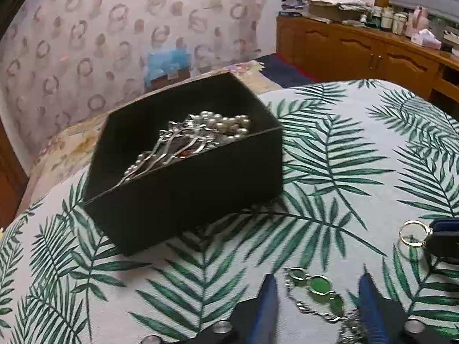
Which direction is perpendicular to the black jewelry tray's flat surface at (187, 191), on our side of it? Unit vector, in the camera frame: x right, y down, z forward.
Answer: (0.29, 0.60, -0.75)
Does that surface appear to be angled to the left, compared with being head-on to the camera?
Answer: nope
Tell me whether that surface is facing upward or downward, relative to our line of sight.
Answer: down
